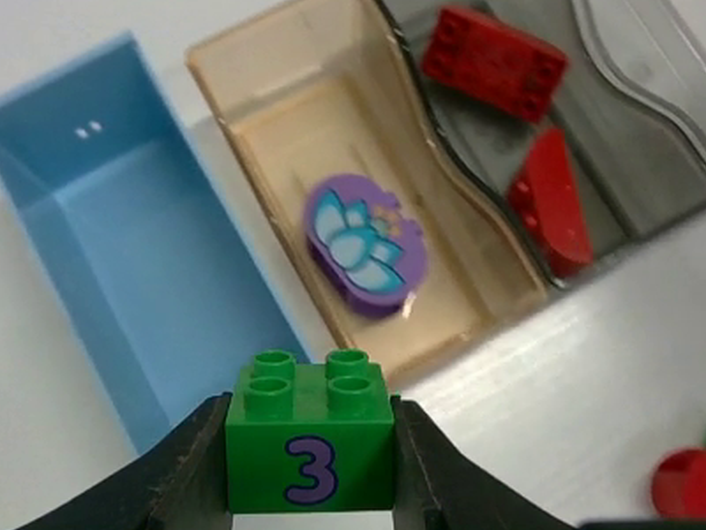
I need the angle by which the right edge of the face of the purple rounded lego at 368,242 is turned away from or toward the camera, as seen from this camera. Away by 3°.
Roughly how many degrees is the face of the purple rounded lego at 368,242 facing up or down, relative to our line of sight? Up by 17°.
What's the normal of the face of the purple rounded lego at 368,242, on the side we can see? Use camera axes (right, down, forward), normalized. x=0.04, y=-0.27, z=-0.96
